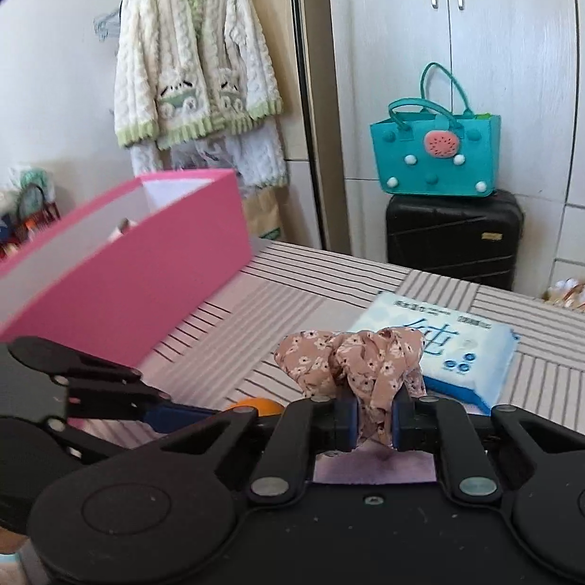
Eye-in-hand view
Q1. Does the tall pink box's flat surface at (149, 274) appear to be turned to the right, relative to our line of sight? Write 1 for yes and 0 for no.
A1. 1

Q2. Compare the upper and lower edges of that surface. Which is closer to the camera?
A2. The upper edge

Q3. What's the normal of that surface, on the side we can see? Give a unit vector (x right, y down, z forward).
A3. [0.83, 0.19, -0.53]

